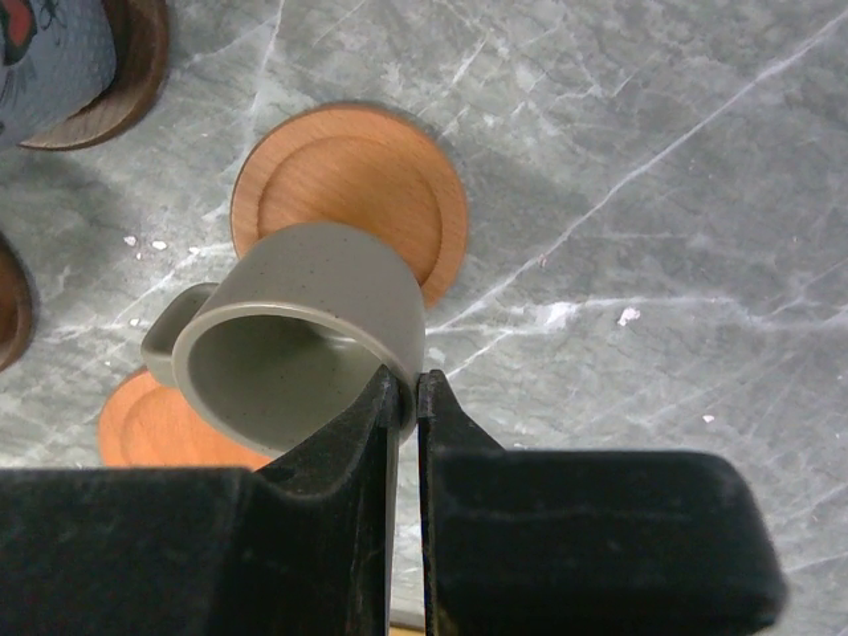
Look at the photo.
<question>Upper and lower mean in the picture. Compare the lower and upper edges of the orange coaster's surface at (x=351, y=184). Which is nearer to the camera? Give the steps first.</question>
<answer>Normal (right, down, forward): [0.04, 0.46, -0.89]
Result: The upper edge.</answer>
